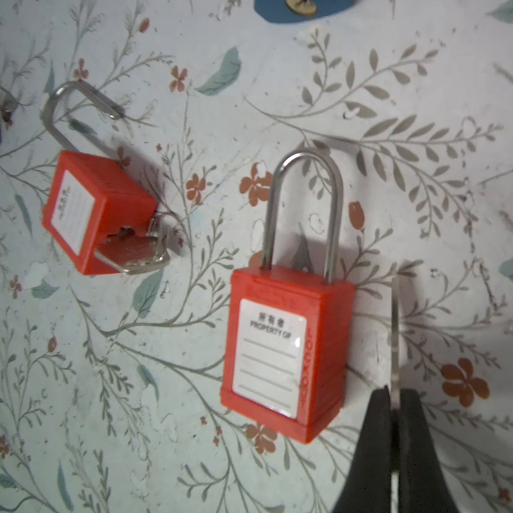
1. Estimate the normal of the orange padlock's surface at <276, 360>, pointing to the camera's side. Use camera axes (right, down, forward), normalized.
x=-0.72, y=0.06, z=-0.70
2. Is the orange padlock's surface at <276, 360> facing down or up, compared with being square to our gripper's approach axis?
up
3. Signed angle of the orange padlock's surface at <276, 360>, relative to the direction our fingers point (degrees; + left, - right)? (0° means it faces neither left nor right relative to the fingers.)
24
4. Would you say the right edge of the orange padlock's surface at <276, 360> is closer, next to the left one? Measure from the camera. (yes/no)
yes
